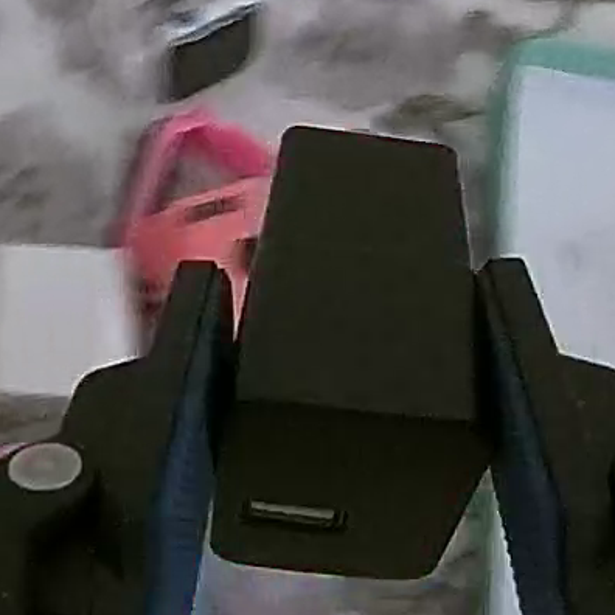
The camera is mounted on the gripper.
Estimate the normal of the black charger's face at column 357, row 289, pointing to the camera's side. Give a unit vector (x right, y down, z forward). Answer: [0.06, -0.63, -0.77]
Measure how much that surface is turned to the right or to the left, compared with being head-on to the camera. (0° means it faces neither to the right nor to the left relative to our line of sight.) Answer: 7° right.
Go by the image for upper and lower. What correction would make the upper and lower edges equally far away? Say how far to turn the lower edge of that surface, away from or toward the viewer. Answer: Turn it 40° away from the viewer.
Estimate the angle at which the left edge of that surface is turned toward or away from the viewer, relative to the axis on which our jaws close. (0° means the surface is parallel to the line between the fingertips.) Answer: 4° toward.
